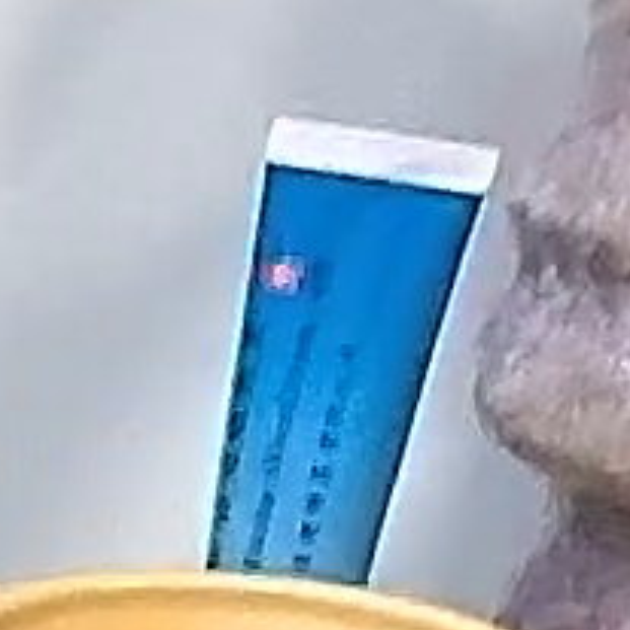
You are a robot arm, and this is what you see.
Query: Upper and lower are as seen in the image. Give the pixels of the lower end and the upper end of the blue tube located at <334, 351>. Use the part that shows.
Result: <293, 576> and <382, 129>
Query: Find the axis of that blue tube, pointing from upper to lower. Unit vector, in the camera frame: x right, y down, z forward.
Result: [-0.15, 0.99, 0.03]
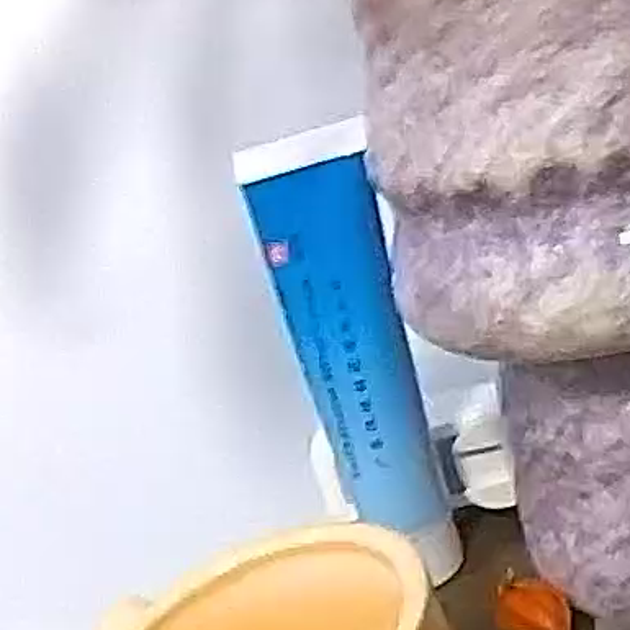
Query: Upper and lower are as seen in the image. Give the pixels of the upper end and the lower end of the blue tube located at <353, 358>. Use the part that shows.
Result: <288, 130> and <435, 583>
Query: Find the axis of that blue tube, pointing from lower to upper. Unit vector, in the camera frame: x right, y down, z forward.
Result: [-0.36, -0.90, -0.25]
